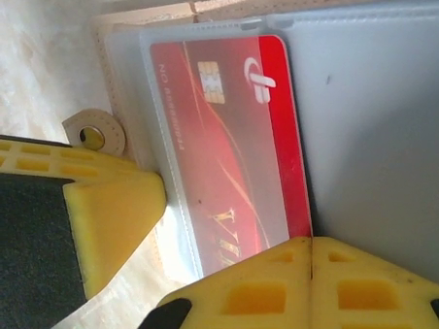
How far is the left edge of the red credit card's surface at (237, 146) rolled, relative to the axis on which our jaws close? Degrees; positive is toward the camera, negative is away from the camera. -38
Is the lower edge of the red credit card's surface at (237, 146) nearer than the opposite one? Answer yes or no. No.
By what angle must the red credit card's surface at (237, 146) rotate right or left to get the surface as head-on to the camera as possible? Turn it 52 degrees right.
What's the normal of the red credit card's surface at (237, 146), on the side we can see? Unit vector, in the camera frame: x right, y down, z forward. x=-0.77, y=0.34, z=-0.54
